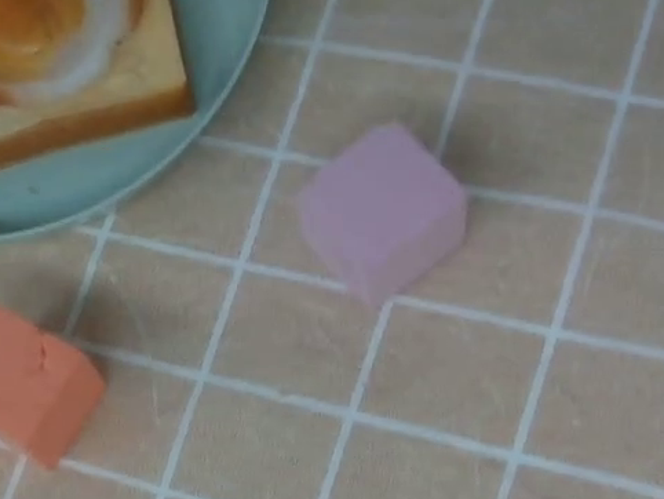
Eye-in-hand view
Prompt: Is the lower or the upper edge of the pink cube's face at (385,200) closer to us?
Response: Lower

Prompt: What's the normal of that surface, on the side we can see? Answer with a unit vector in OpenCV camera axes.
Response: [-0.07, -0.40, -0.91]

